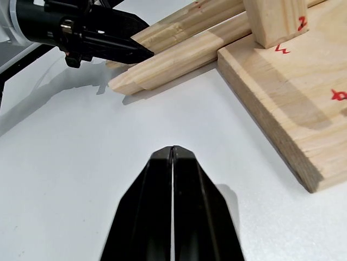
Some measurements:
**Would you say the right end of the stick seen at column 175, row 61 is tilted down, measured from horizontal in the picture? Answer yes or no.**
No

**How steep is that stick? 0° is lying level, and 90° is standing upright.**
2 degrees

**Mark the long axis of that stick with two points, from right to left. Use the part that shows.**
column 249, row 23 and column 113, row 93

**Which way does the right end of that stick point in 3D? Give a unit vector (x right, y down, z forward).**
(0.91, -0.39, -0.15)

